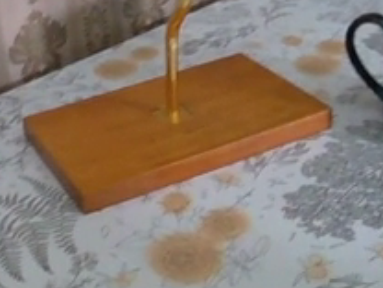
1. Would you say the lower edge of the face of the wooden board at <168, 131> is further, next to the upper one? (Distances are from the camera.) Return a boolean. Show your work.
Normal (right, down, forward): [-0.01, -0.83, -0.56]
Result: False
